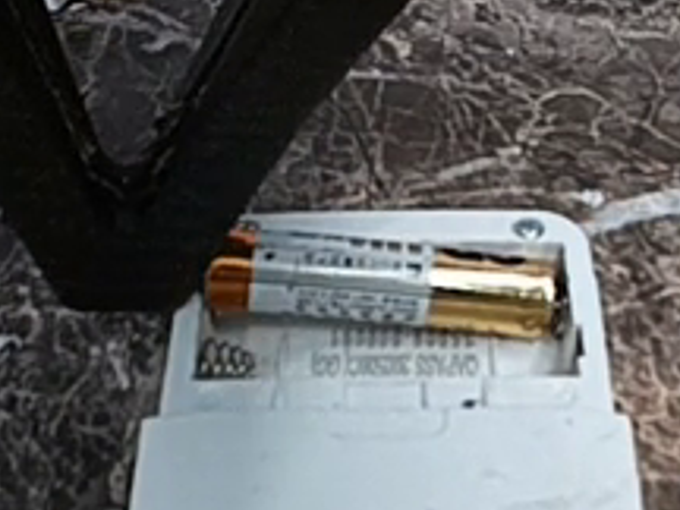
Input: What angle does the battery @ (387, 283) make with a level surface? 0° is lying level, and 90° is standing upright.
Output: 6°.
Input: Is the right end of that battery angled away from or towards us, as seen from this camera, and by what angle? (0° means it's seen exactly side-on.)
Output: 4° towards.
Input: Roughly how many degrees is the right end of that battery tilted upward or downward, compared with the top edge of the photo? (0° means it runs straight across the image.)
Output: 5° down.
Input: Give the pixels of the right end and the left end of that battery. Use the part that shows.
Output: (566, 302) and (207, 270)
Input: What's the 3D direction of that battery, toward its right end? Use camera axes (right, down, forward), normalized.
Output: (0.99, 0.08, -0.12)
